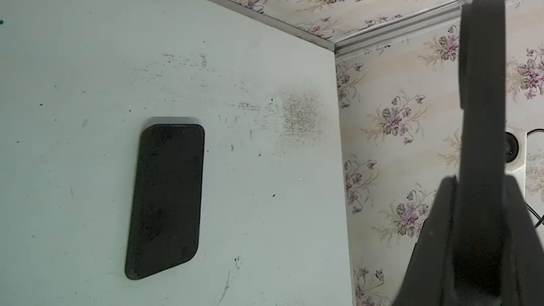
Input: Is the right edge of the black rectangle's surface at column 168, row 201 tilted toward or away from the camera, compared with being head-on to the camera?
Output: Away from the camera
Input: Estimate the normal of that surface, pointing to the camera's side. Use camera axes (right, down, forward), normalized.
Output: x=0.72, y=-0.14, z=-0.68
